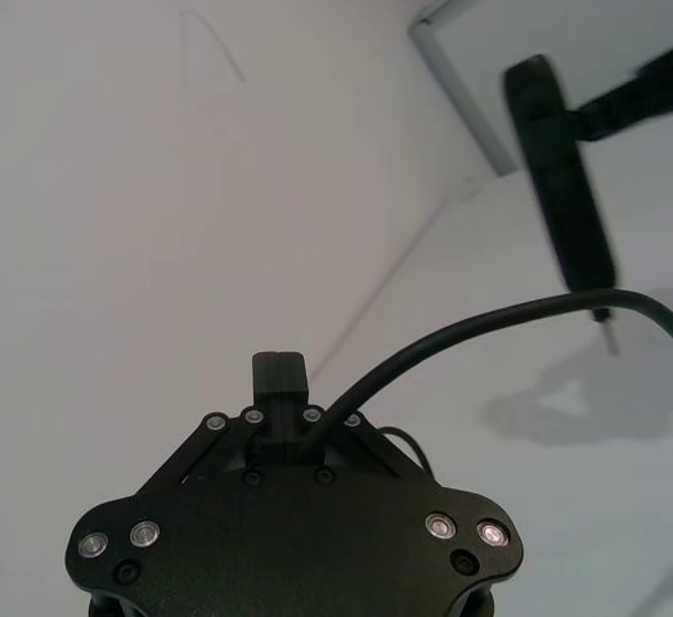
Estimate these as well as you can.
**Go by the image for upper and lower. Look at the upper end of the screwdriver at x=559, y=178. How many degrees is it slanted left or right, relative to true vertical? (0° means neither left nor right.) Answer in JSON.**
{"direction": "right", "degrees": 4}

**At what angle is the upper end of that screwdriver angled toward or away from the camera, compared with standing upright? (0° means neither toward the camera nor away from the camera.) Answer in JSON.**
{"direction": "away", "degrees": 16}

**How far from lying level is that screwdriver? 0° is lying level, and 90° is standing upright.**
73°

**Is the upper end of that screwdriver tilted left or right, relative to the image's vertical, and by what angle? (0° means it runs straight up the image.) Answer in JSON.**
{"direction": "left", "degrees": 18}

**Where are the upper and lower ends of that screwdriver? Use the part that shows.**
x=521, y=62 and x=595, y=291

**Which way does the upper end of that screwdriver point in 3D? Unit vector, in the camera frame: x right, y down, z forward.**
x=-0.35, y=-0.93, z=-0.15

